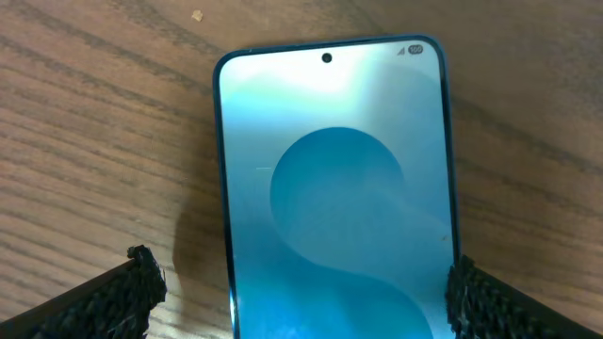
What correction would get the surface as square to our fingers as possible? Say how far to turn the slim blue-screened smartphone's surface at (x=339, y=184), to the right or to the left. Turn it 3 degrees to the right
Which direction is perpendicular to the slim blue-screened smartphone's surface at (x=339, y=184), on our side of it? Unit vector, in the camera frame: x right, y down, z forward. [-0.06, -0.02, -1.00]
